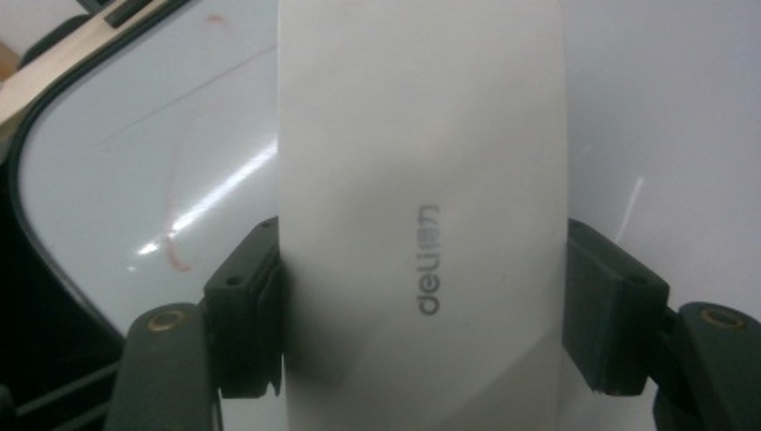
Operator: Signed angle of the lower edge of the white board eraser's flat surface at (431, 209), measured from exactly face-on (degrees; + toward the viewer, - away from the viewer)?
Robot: 0
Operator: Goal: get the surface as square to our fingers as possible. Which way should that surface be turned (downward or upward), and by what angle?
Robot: Turn it 16 degrees down.
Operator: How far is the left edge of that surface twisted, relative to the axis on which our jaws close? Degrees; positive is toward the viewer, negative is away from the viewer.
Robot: 1
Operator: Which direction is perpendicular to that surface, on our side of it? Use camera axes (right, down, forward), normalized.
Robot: (0.02, 0.02, -1.00)
